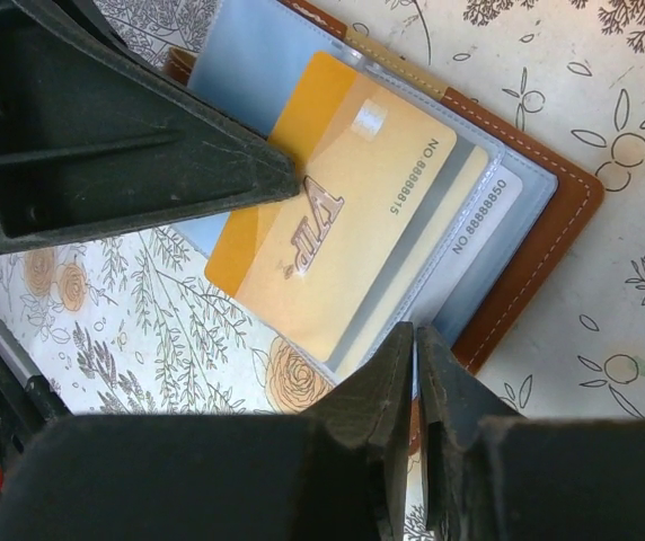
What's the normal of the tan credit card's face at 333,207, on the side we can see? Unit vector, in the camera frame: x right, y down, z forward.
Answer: [-0.48, 0.08, -0.87]
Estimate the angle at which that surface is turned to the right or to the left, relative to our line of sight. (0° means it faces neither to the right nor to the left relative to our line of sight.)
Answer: 27° left
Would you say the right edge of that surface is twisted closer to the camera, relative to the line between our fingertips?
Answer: yes
